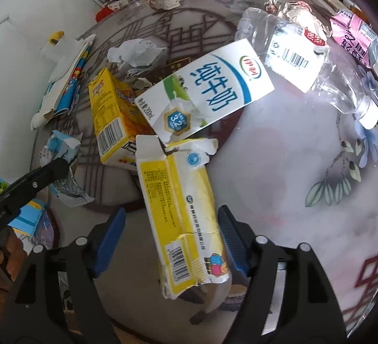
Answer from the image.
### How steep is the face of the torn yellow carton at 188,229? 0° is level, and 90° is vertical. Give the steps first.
Normal (right, down, forward): (0.09, -0.34, -0.94)
Up: (-0.34, -0.12, -0.93)
Result: 28 degrees

